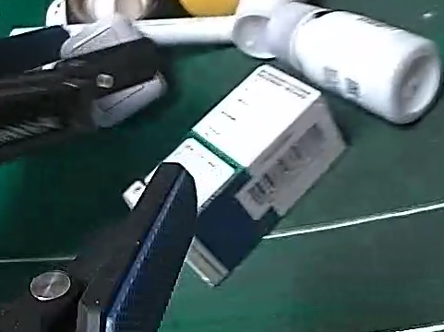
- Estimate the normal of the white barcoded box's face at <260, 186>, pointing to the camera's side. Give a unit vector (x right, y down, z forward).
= (0.56, 0.43, -0.71)
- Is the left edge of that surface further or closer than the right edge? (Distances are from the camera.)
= closer
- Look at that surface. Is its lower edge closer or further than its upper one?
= further
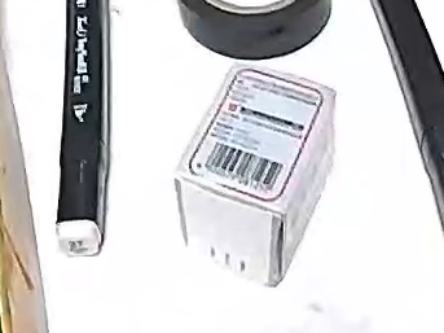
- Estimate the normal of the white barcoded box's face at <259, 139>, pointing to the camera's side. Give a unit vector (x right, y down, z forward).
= (-0.07, -0.61, -0.79)
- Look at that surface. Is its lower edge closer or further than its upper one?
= closer
